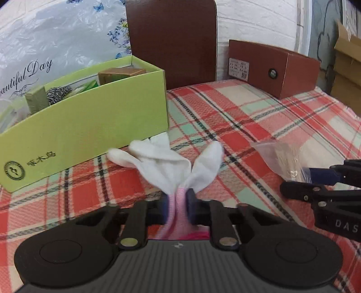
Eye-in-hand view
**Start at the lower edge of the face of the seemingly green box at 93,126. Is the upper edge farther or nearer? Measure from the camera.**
nearer

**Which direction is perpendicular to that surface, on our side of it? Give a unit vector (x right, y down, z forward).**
[0.47, 0.59, -0.65]

